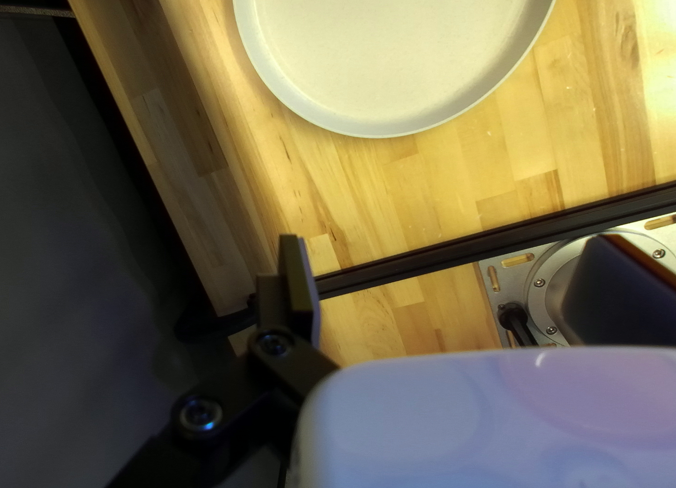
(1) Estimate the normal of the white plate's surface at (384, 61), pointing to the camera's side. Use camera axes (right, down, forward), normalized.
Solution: [-0.02, 0.39, -0.92]
